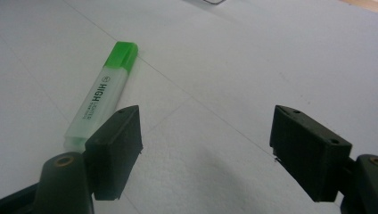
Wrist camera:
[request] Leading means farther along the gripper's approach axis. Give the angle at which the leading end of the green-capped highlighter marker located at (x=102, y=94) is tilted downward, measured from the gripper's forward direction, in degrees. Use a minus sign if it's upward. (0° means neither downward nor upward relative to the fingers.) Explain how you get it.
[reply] Ends: upper (x=131, y=41); lower (x=71, y=152)
Axis, lower to upper (right, down, forward): [0.14, -0.79, 0.60]
Fingers: [-0.01, -0.31, 0.95]
Result: -35
